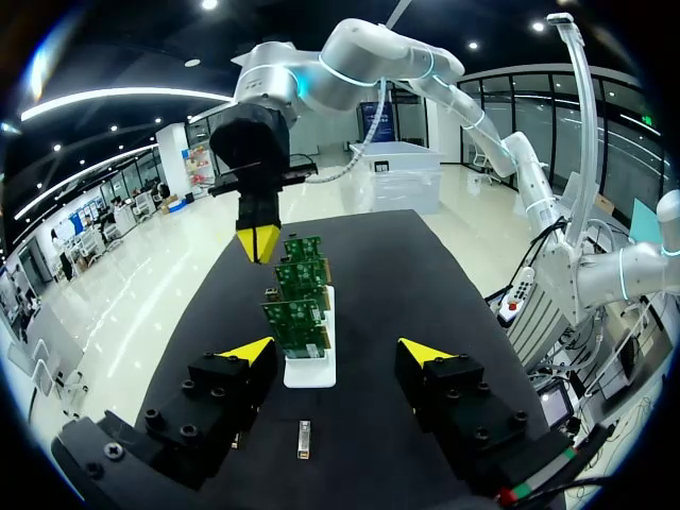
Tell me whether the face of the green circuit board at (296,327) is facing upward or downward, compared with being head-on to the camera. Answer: Downward
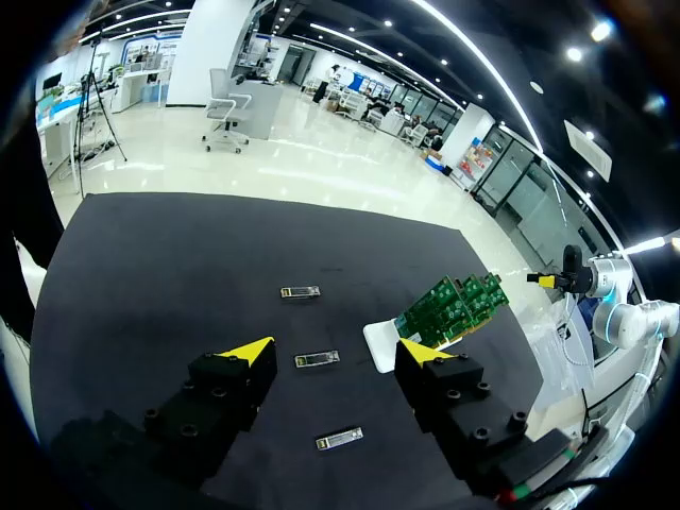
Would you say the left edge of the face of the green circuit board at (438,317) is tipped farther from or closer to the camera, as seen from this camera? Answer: Farther from the camera
